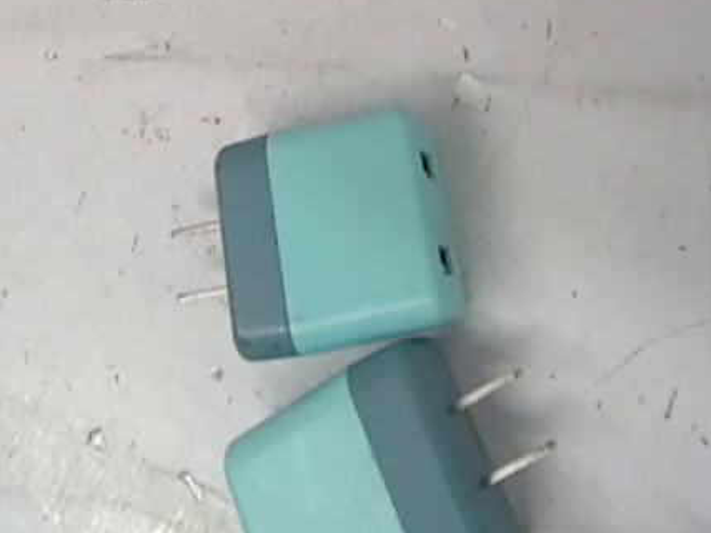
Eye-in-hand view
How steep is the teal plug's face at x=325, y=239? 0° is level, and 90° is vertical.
3°
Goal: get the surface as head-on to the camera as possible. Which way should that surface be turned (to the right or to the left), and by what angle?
turn it to the right by 17°
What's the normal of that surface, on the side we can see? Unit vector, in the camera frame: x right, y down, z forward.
(-0.28, -0.01, -0.96)
